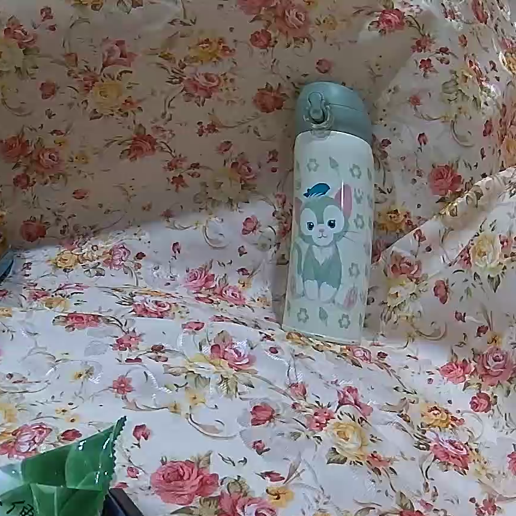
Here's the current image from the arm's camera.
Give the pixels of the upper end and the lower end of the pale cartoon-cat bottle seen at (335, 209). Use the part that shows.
(333, 82) and (321, 337)

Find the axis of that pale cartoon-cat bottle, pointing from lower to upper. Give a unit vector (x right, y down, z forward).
(0.13, -0.99, 0.04)

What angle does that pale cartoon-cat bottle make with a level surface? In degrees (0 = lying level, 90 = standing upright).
70°

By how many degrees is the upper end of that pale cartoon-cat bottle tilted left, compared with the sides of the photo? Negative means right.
-3

